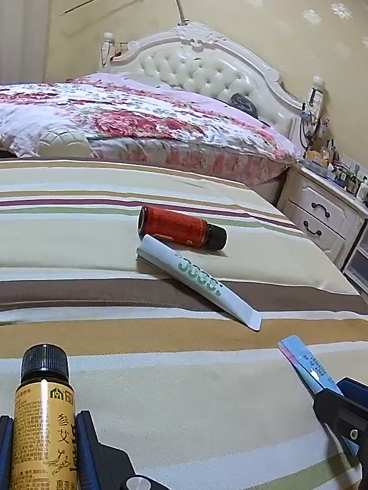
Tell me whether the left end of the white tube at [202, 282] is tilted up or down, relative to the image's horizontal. up
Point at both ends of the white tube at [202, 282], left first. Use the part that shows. [140, 243] and [261, 326]
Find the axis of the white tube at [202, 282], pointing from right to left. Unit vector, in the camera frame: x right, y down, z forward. (-0.86, -0.51, 0.08)
